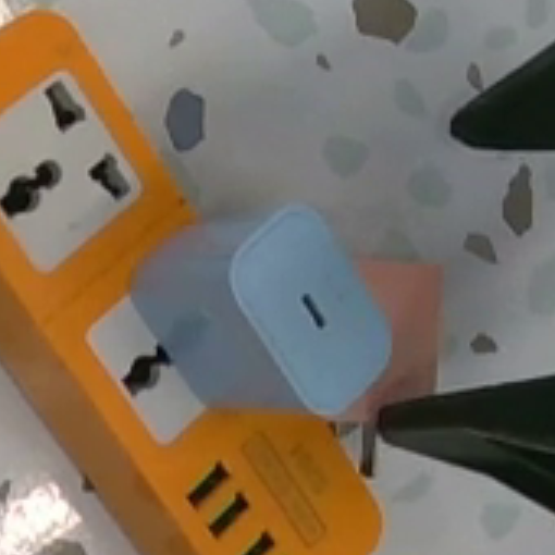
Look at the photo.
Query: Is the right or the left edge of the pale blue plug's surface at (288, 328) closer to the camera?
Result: Left.
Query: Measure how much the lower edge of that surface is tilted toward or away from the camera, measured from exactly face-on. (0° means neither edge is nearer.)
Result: Toward by 2°.
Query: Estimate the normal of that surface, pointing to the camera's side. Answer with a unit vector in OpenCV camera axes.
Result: [0.54, -0.06, -0.84]
